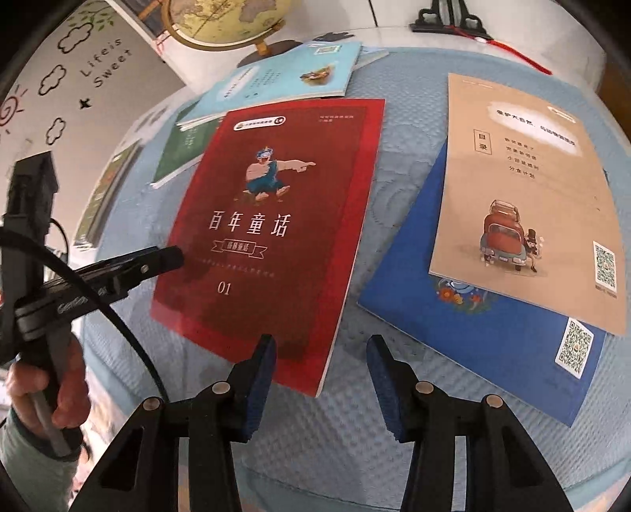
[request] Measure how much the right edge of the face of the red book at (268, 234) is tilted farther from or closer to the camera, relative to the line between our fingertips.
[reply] 17° closer
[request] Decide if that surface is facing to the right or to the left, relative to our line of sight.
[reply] left
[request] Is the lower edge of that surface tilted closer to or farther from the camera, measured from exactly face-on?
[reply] closer
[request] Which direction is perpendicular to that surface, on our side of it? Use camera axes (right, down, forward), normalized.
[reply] x=-0.30, y=-0.34, z=-0.89
